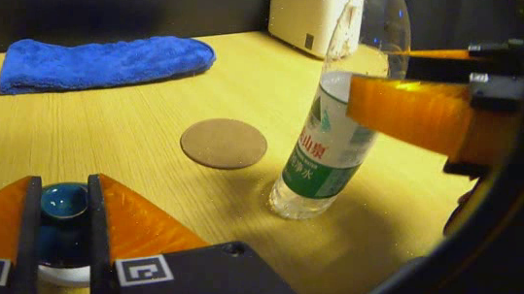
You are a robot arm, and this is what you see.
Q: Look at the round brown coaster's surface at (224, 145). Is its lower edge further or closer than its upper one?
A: closer
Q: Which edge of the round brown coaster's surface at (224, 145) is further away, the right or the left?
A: right
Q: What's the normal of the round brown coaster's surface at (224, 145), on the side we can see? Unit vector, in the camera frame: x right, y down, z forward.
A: [0.23, -0.78, -0.59]
